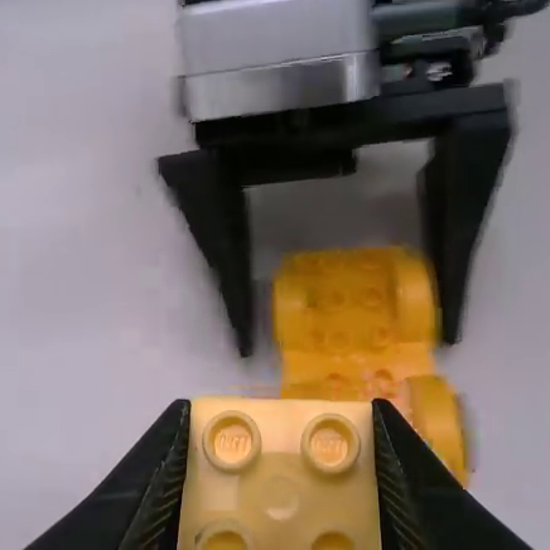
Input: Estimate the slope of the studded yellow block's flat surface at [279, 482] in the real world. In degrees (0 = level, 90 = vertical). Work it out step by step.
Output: Normal (right, down, forward): (-0.05, -0.34, -0.94)
Up: (-0.11, -0.53, -0.84)
Result: 13 deg
